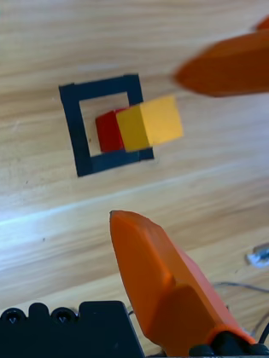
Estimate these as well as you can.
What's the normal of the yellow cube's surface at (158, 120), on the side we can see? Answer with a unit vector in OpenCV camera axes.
(0.57, -0.04, -0.82)
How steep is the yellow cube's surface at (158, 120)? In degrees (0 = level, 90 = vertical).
1 degree
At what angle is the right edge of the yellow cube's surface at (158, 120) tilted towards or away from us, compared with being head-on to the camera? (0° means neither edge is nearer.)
38 degrees away from us
